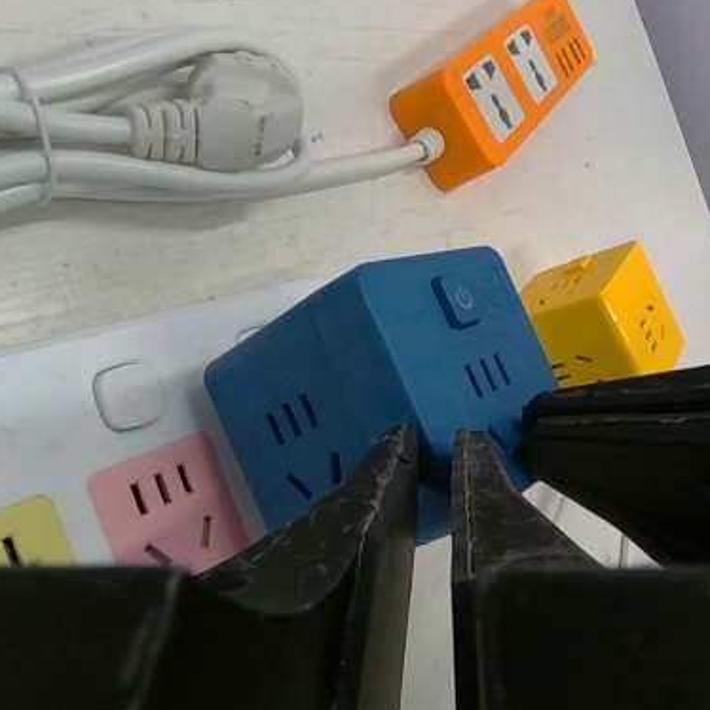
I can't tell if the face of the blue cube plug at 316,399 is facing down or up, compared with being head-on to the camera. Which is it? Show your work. Normal (right, down, forward): [-0.66, 0.20, -0.72]
Result: down
